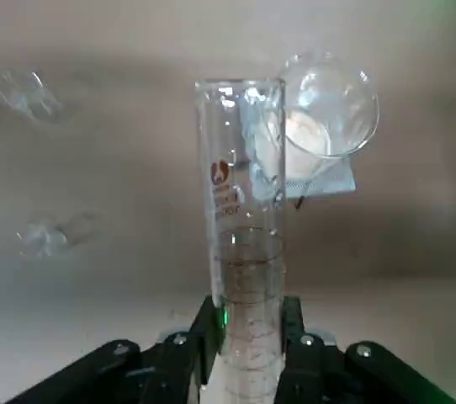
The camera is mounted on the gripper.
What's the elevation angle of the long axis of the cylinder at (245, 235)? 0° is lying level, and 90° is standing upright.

23 deg

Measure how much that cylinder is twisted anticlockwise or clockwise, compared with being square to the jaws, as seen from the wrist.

anticlockwise by 3 deg

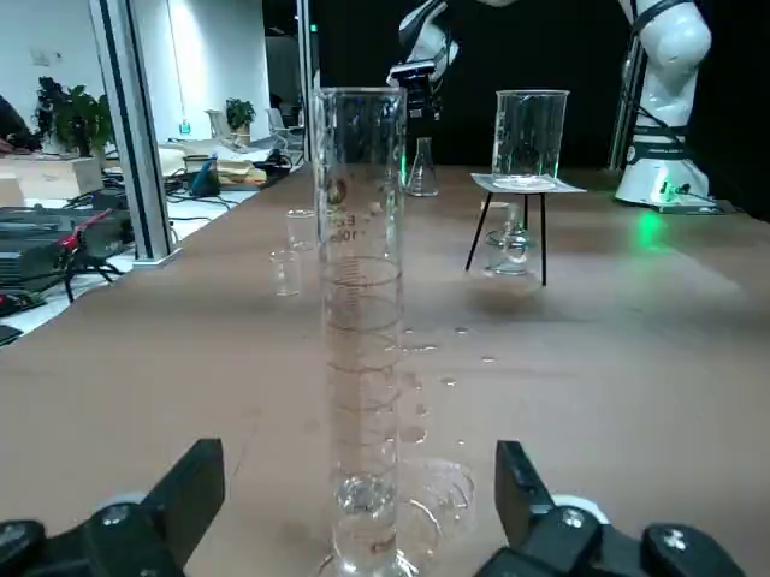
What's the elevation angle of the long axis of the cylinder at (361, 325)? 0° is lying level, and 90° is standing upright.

90 deg

